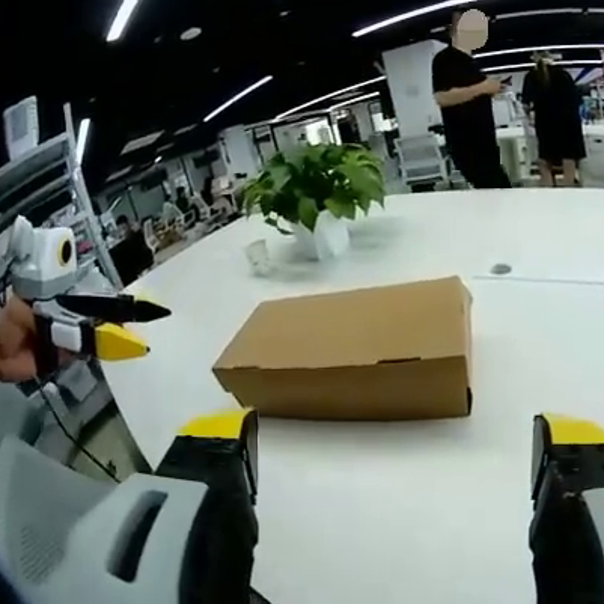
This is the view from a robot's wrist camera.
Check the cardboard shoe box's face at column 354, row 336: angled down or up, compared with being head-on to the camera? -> up
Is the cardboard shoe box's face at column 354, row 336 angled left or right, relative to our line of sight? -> left
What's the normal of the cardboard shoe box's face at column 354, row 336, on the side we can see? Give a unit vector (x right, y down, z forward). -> (-0.34, -0.84, -0.42)
